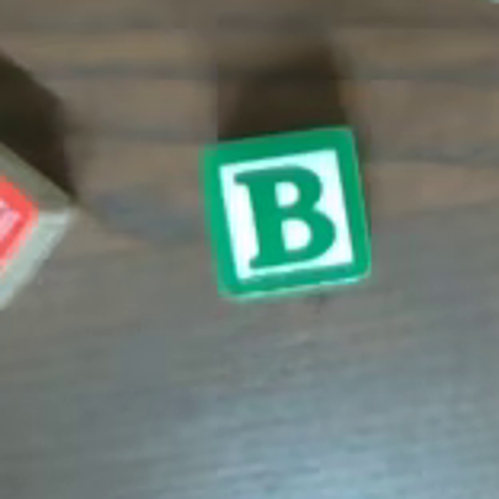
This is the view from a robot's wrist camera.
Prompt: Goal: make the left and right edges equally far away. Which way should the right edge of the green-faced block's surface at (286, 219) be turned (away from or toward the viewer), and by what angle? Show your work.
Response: Normal (right, down, forward): (-0.08, 0.08, -0.99)
Result: turn it away from the viewer by 3 deg

